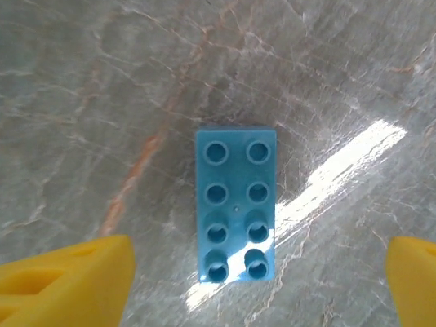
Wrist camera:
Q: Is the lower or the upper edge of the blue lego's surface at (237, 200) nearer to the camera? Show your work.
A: Normal (right, down, forward): [-0.01, 0.22, -0.98]
Result: Upper
